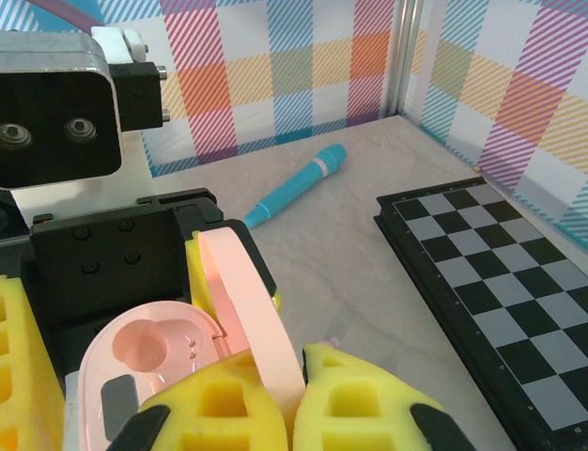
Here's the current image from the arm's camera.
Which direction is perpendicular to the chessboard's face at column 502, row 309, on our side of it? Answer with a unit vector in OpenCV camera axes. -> [-0.03, -0.72, -0.70]
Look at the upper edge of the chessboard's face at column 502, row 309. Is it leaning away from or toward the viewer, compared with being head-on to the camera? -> away
